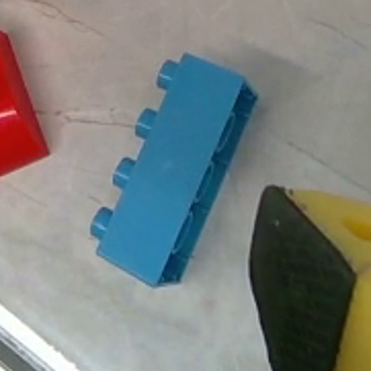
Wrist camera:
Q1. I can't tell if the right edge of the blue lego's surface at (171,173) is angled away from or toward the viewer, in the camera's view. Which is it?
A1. toward

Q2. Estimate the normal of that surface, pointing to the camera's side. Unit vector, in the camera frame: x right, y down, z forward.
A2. x=-0.19, y=-0.06, z=-0.98

